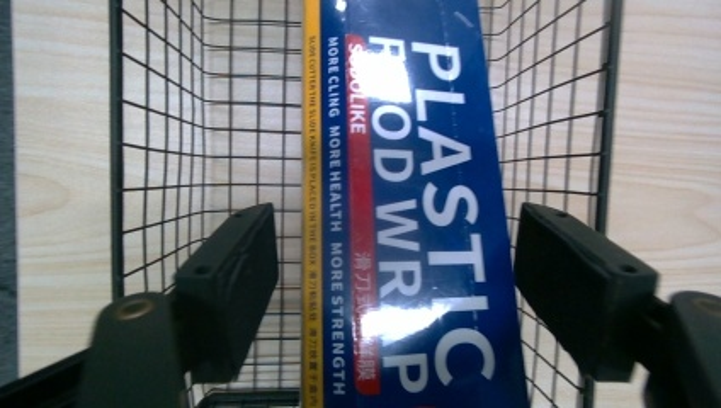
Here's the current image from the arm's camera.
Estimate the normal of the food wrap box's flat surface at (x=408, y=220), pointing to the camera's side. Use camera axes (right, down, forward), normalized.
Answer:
[0.15, -0.23, -0.96]
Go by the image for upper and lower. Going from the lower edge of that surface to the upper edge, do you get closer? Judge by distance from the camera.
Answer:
Nope
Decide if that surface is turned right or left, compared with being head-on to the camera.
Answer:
Right
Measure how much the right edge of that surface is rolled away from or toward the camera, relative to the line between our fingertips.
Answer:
9° away from the camera
